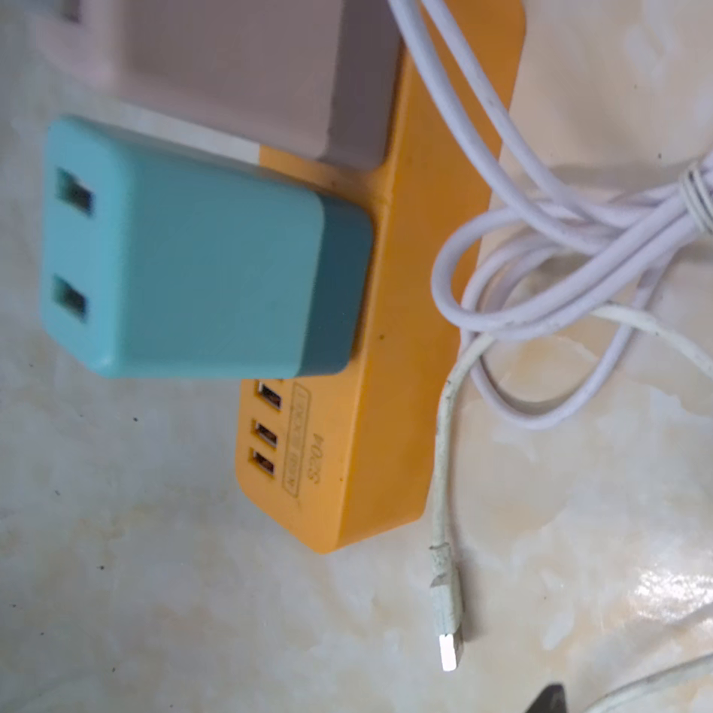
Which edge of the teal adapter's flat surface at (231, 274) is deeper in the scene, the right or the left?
right
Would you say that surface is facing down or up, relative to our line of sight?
down
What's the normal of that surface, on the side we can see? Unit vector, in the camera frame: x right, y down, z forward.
[0.51, 0.36, -0.78]
